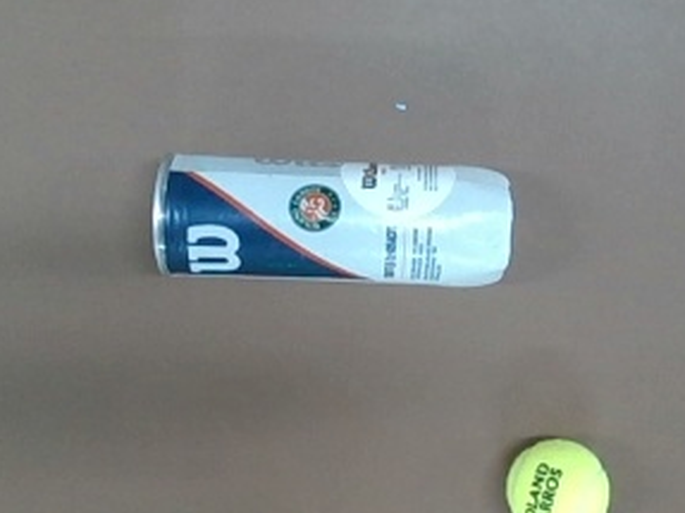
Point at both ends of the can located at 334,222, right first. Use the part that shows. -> 511,233 and 153,212
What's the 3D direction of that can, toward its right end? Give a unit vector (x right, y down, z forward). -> x=1.00, y=0.05, z=-0.02
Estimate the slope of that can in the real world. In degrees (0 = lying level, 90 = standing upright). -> 1°.
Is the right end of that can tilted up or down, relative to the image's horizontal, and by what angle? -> 3° down.
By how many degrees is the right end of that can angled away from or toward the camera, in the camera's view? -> 2° toward the camera.
